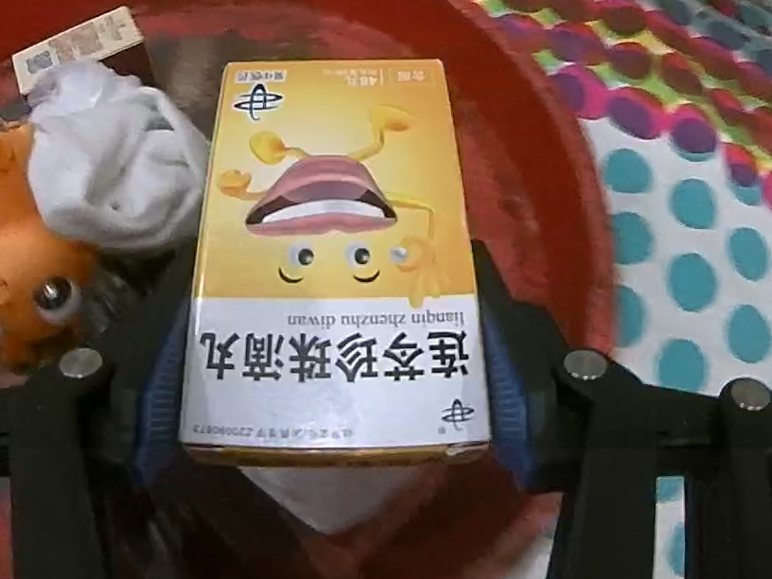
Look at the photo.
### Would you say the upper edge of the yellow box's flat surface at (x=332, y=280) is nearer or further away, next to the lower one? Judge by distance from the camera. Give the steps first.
Normal (right, down, forward): [0.02, -0.36, -0.93]
Result: Further away.

